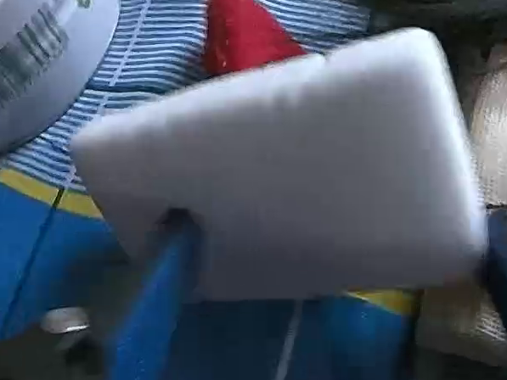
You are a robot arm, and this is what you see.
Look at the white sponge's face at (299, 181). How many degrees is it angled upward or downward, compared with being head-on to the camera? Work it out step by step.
Normal (right, down, forward): (-0.34, 0.51, -0.79)
Result: down by 31°
